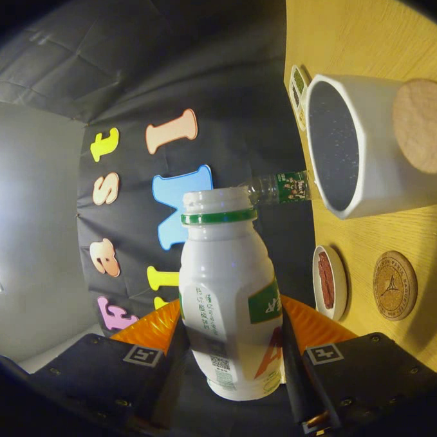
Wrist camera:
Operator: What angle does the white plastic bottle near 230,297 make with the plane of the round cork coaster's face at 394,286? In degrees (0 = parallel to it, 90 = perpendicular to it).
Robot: 3°
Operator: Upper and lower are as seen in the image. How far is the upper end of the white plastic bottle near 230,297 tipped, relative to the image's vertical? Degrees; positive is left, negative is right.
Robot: 12
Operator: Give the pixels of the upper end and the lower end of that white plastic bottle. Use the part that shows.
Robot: 211,189 and 255,399
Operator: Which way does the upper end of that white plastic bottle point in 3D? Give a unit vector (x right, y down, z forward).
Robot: (-0.14, -0.99, 0.04)
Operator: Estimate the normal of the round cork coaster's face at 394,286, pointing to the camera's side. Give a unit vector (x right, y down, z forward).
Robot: (-0.96, 0.10, 0.28)
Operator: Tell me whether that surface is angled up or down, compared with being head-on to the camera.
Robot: down
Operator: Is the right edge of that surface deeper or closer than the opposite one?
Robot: closer
